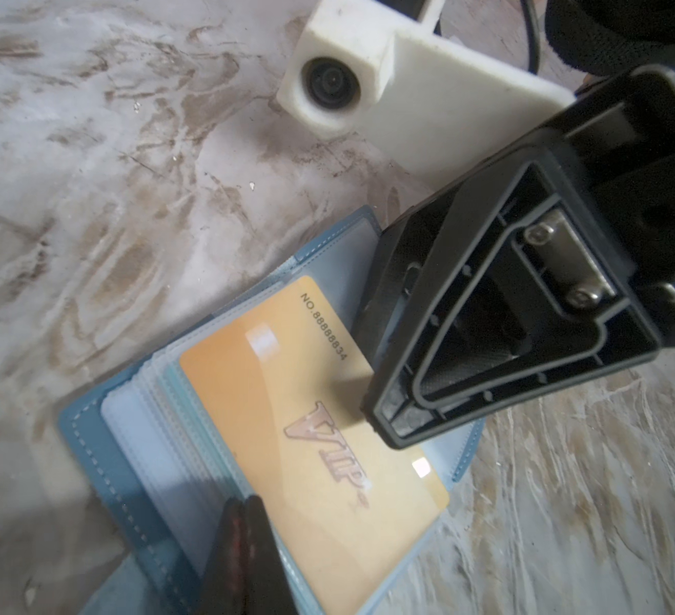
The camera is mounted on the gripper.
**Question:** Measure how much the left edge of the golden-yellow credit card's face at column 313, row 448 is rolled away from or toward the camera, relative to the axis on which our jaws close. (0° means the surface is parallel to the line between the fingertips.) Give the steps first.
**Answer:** Normal (right, down, forward): (0.49, -0.32, -0.81)
Line between the fingertips: (0.96, 0.00, 0.28)
Result: Toward the camera by 14 degrees.

